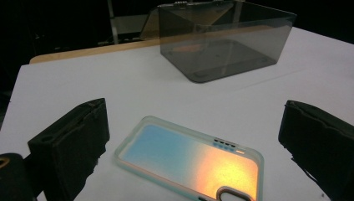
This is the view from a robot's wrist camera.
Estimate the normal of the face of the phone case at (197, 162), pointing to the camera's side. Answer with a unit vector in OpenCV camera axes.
[0.03, -0.79, -0.61]

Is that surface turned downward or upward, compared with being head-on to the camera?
upward

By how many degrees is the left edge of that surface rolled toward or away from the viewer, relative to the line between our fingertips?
2 degrees toward the viewer

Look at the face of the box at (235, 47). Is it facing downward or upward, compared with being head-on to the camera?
downward

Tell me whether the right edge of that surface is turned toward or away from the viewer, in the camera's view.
away from the viewer

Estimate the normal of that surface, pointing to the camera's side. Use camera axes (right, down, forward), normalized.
[0.45, 0.56, -0.69]

